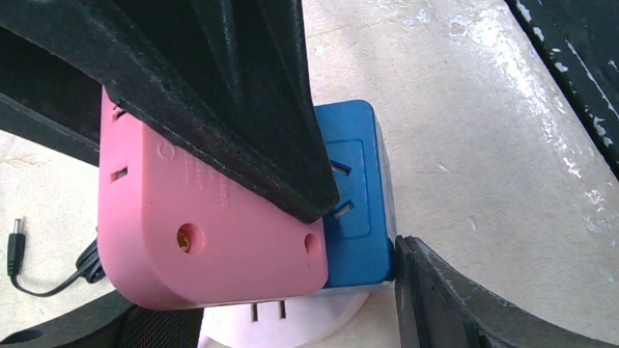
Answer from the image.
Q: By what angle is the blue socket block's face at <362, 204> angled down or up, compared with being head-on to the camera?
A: up by 11 deg
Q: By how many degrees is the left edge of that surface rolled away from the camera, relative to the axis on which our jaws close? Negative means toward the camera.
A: 7
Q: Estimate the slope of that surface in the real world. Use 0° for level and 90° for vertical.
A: 11 deg
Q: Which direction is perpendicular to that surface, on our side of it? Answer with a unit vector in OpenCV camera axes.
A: x=-0.16, y=-0.25, z=-0.95
